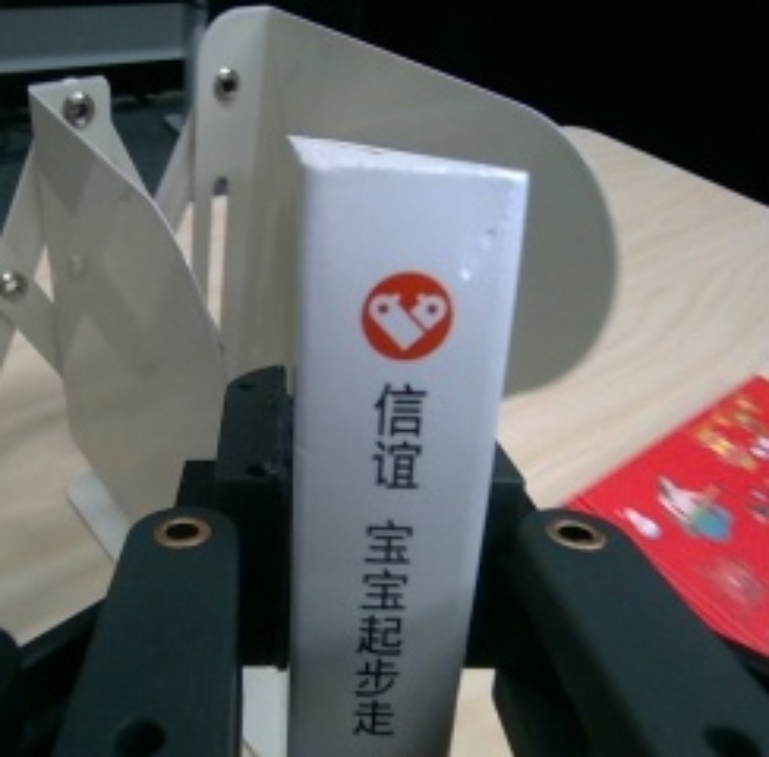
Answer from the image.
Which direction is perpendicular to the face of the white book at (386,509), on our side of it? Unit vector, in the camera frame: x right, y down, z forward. x=0.14, y=0.40, z=-0.91
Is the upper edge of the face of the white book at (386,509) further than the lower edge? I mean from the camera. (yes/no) no
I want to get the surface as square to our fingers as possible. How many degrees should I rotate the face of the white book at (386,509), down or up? turn it 6 deg up
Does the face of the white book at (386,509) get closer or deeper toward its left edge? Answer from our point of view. closer
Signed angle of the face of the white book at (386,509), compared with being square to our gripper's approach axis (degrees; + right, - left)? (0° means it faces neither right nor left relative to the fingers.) 0
